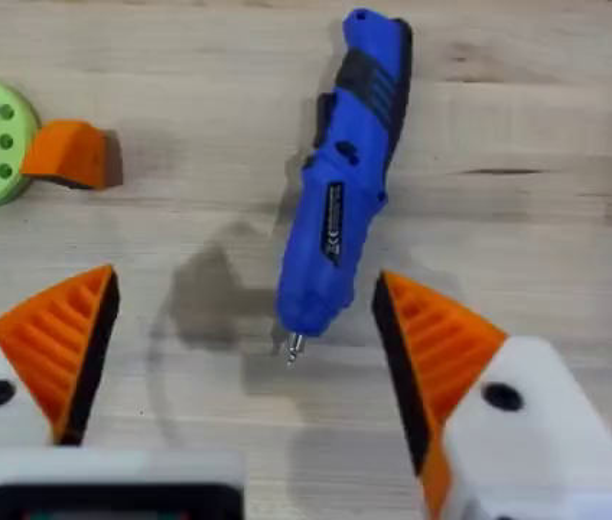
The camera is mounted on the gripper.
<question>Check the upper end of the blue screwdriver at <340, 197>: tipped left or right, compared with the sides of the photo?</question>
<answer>right</answer>
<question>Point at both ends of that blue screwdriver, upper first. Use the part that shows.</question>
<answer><392, 14> and <292, 364></answer>
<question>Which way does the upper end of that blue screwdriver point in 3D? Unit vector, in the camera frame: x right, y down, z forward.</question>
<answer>(0.27, -0.96, 0.03)</answer>
